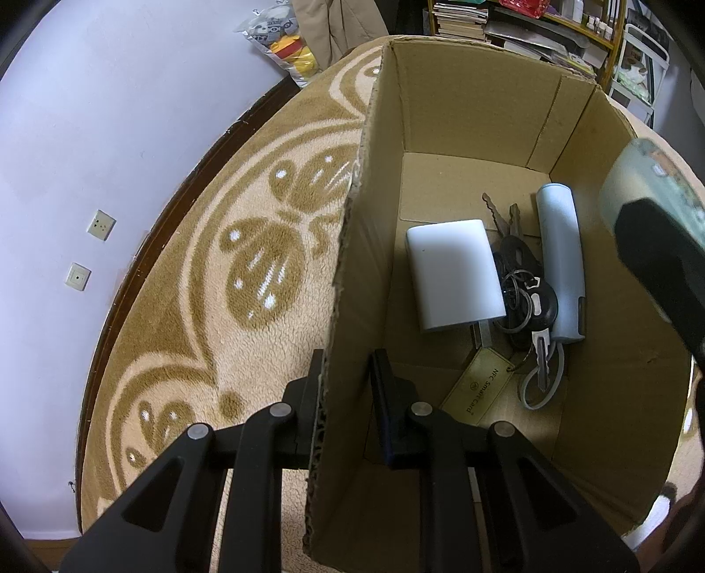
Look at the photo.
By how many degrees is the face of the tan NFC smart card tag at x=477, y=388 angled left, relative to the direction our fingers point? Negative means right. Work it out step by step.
Normal (right, down, forward): x=-0.13, y=-0.22, z=-0.97
Fingers: x=-0.02, y=-0.26, z=0.97
Result: 10
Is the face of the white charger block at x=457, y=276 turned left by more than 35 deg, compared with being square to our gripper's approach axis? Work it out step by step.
Normal (right, down, forward): x=-0.21, y=-0.26, z=-0.94
Fingers: x=-0.02, y=-0.26, z=0.97
Result: Nope.
